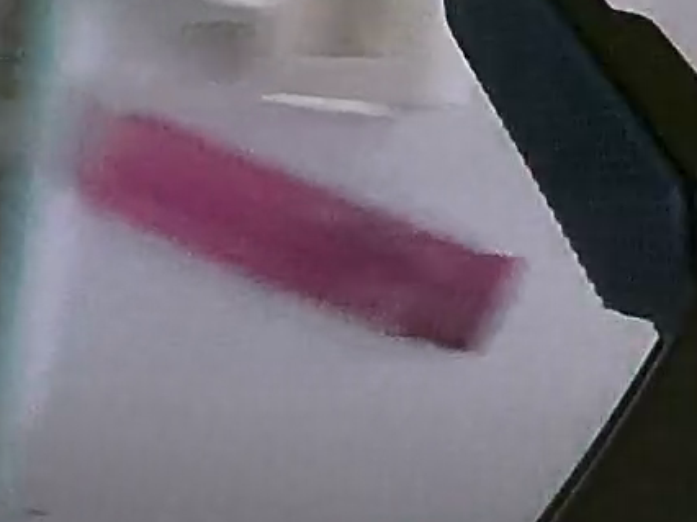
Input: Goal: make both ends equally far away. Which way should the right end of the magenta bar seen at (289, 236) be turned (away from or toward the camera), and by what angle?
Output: Turn it toward the camera by 4°.
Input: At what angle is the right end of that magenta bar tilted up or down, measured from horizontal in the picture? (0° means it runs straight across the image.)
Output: Down by 24°.
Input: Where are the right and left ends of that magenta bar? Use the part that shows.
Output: (499, 319) and (83, 135)
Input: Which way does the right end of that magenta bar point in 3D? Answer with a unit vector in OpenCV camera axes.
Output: [0.89, 0.43, 0.13]
